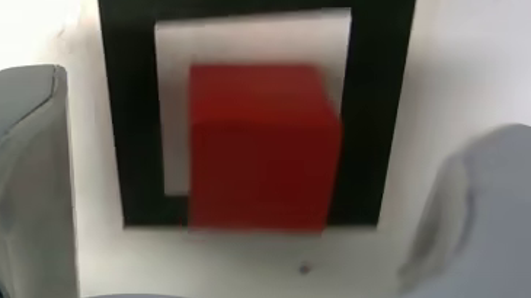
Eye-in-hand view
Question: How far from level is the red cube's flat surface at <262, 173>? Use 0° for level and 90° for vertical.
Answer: 1°

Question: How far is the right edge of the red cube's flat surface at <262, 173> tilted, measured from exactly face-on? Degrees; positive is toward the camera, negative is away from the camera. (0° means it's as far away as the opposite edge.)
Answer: -8

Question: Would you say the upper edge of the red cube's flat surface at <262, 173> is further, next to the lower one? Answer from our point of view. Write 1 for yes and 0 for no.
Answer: 0

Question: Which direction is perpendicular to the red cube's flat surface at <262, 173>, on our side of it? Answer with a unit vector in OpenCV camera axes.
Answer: (0.12, 0.54, -0.84)

